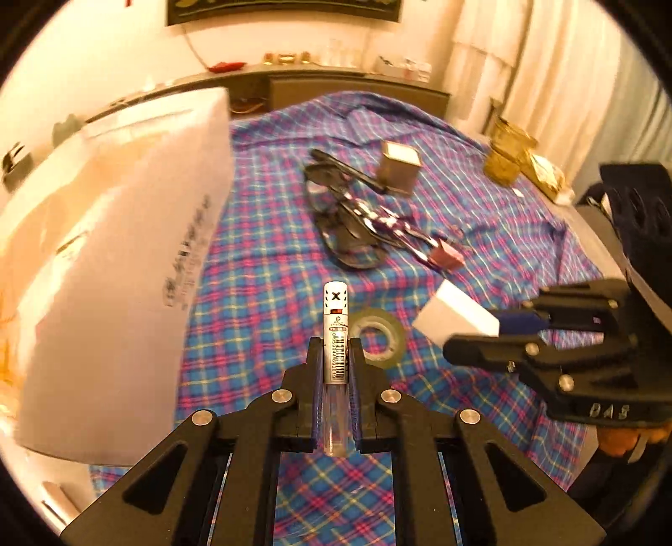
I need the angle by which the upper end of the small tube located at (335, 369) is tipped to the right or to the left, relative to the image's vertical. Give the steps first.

Ends: upper (334, 281); lower (336, 456)
Result: left by 1 deg

